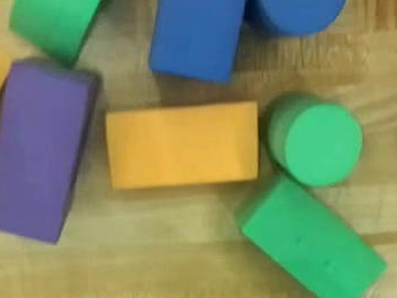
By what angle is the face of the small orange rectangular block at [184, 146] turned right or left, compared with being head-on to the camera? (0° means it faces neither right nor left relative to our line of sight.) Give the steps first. Normal (right, down, forward): [0.06, 0.11, -0.99]
Result: 3 deg right.
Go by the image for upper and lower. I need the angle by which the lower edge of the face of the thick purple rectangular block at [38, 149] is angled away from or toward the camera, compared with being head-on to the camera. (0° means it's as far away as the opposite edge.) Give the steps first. Normal (right, down, forward): [0.06, 0.11, -0.99]
Result: 7 deg away.
